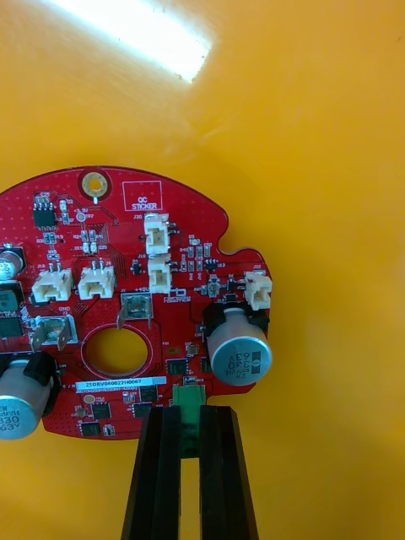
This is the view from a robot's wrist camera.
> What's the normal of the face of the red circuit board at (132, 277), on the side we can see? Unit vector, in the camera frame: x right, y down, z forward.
x=0.05, y=0.40, z=-0.91
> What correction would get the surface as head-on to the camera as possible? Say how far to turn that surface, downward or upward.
Turn it 25 degrees upward
